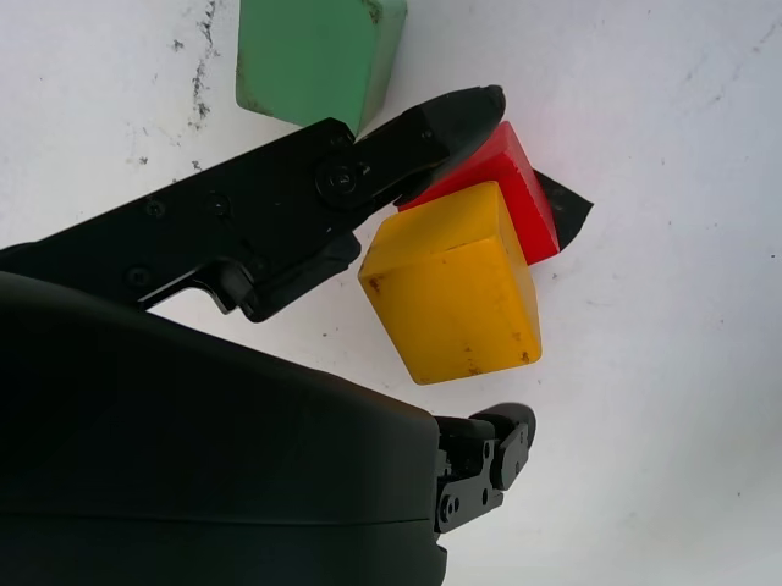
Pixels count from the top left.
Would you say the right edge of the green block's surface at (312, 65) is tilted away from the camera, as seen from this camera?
No.
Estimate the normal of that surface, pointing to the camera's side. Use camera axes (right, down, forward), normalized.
[-0.11, 0.49, -0.87]
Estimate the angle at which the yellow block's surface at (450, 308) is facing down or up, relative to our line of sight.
34 degrees down.
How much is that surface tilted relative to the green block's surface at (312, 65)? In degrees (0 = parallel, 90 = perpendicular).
6 degrees.
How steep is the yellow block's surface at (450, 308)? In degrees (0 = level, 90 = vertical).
2 degrees.
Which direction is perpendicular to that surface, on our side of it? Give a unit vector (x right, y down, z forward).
[-0.18, 0.54, -0.82]
